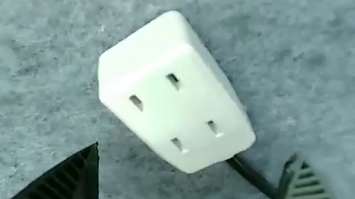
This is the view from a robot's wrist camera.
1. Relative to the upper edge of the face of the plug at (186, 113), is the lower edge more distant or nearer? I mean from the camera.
More distant.
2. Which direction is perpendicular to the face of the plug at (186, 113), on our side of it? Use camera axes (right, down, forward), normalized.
(0.14, 0.63, -0.76)
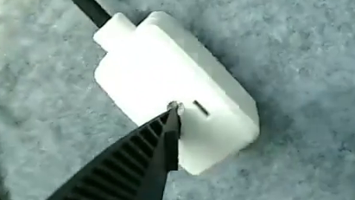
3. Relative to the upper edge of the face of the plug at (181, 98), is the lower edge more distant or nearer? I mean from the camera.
More distant.
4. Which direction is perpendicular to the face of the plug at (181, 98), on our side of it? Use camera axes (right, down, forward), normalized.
(-0.14, 0.51, -0.85)
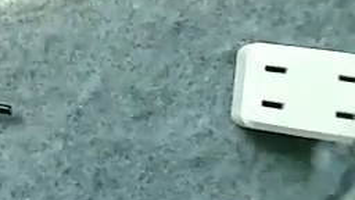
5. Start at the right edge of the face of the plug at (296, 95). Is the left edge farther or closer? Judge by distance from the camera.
Closer.
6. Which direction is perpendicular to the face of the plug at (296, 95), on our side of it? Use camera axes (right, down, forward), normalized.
(0.09, -0.02, -1.00)
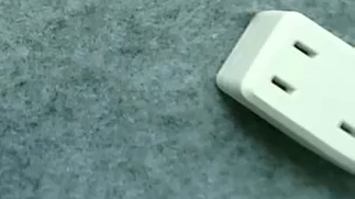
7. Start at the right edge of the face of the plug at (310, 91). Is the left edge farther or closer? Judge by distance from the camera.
Closer.
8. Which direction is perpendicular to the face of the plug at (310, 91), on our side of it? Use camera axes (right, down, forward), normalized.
(0.27, 0.14, -0.95)
